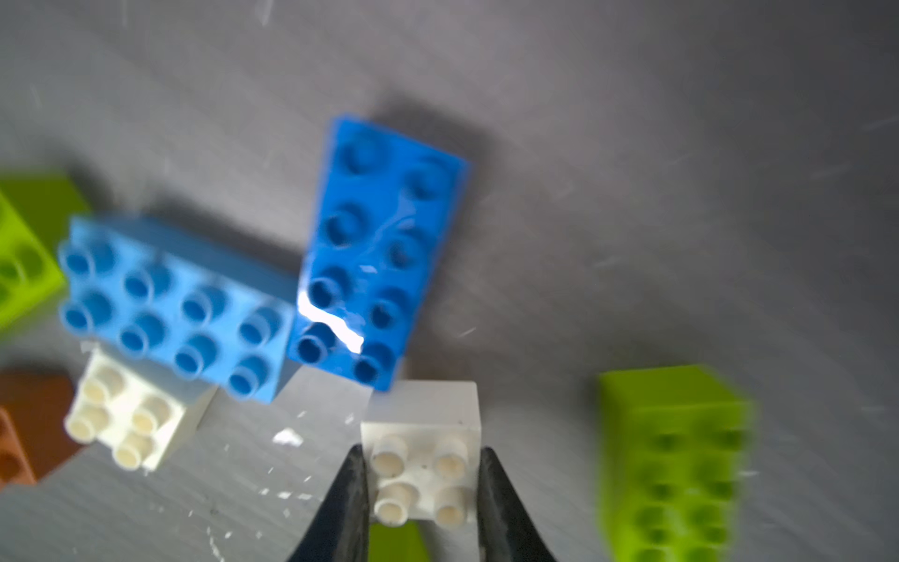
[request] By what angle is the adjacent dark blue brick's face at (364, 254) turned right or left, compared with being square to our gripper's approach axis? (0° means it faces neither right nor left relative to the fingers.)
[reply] left by 3 deg
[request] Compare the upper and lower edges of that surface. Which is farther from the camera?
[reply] lower
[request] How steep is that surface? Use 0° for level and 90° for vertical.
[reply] 1 deg
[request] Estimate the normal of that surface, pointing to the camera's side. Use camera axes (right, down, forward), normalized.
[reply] [-0.02, 0.28, -0.96]
